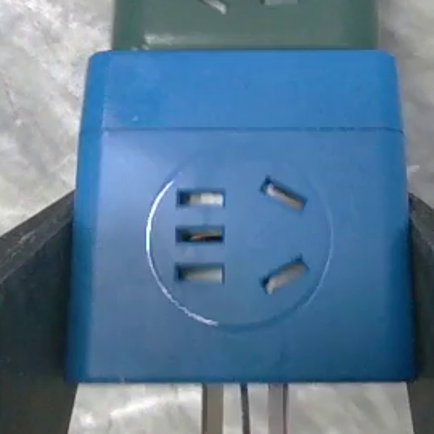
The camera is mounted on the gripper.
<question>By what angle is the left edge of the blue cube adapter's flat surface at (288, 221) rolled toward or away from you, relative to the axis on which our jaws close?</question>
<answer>0°</answer>
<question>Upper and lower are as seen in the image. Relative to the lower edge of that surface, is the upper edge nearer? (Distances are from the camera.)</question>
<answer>no</answer>
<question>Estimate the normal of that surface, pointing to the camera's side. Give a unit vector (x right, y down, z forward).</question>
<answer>x=-0.08, y=-0.17, z=-0.98</answer>
